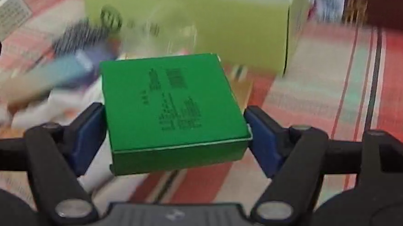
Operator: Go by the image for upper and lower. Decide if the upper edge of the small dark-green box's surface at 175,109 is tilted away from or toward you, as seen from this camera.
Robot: Away
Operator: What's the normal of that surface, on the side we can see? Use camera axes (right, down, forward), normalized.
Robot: x=0.08, y=-0.61, z=-0.78
